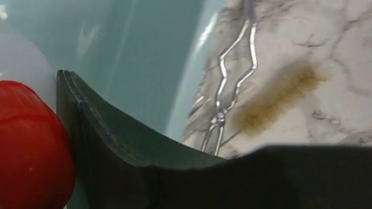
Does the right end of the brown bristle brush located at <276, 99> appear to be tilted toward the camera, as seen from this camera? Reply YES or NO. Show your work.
Ends: right <316, 64>; left <239, 131>
Axis, left to right (right, down, forward): (0.71, -0.68, 0.20)
Result: NO

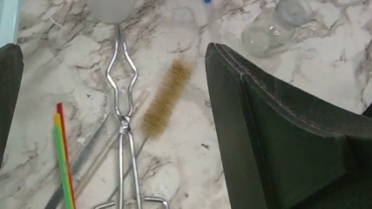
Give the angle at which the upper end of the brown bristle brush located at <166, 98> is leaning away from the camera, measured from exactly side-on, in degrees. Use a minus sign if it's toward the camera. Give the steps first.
Ends: upper <185, 60>; lower <147, 136>
Axis, lower to upper (right, down, forward): (0.40, -0.84, 0.37)
Result: 21

